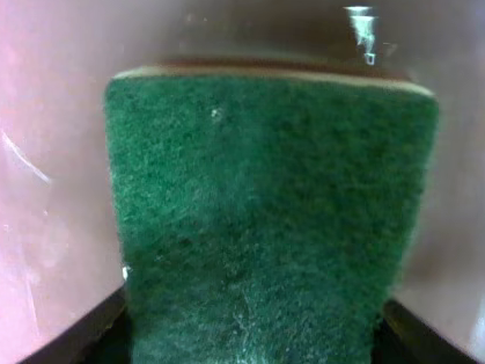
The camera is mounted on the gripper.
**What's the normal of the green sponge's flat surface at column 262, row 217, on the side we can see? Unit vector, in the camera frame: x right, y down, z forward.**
x=-0.09, y=0.34, z=-0.94

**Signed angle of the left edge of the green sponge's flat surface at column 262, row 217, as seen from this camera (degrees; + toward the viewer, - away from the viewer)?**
-2

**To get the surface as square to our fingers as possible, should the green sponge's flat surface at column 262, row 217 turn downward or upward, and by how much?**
turn it down by 9°

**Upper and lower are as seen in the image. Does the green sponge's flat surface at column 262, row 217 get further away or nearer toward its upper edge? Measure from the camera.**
nearer

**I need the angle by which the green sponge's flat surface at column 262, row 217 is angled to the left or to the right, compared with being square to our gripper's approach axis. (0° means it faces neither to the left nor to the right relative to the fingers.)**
left by 3°

